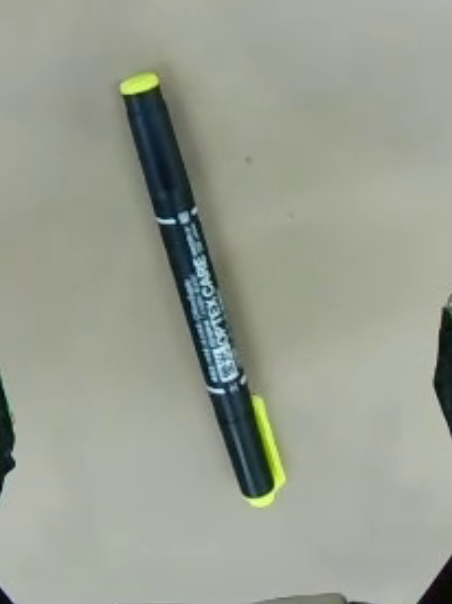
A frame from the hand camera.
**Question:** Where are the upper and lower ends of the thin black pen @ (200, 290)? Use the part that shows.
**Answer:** (134, 76) and (269, 504)

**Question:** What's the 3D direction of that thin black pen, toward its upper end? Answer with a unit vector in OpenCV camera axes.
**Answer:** (-0.25, -0.83, -0.51)

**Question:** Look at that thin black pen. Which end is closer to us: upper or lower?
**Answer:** the upper end

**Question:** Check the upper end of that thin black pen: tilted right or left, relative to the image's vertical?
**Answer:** left

